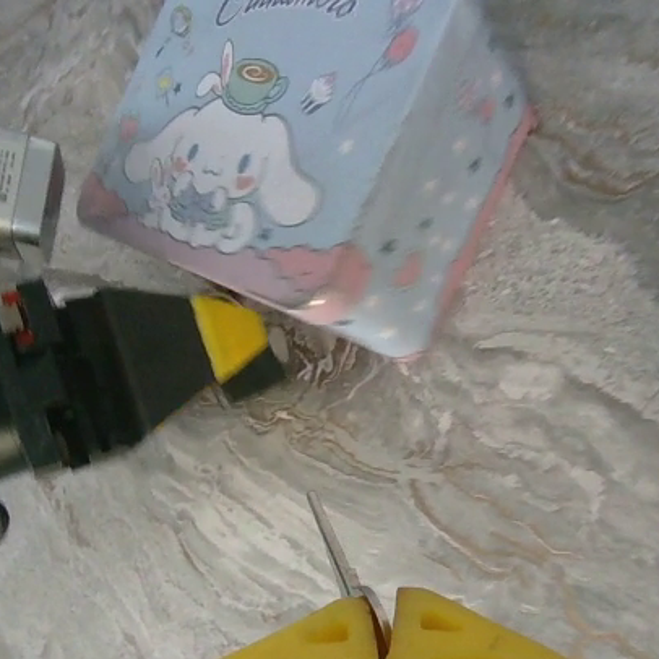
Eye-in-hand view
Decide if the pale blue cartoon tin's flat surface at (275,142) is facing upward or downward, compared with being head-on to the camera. up
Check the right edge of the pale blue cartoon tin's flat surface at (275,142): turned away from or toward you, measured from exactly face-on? toward
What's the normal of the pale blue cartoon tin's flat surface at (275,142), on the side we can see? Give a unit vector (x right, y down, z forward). x=-0.59, y=-0.28, z=-0.76
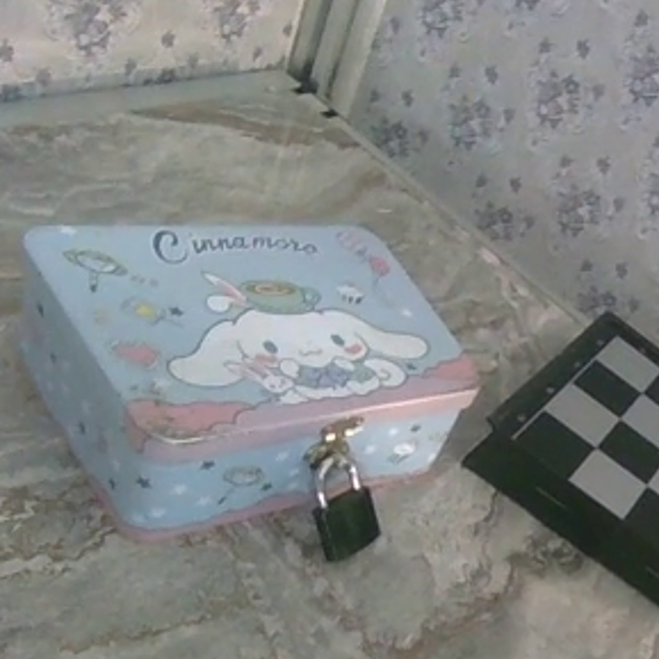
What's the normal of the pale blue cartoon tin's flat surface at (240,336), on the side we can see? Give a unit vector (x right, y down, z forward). x=0.29, y=-0.71, z=-0.64
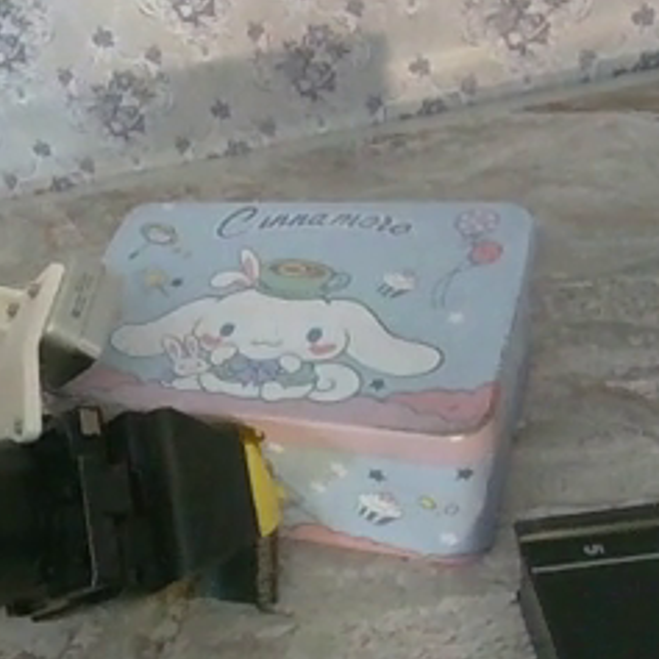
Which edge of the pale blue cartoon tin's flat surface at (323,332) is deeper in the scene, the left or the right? left
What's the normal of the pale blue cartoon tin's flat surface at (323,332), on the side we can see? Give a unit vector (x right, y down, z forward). x=-0.13, y=-0.73, z=-0.67
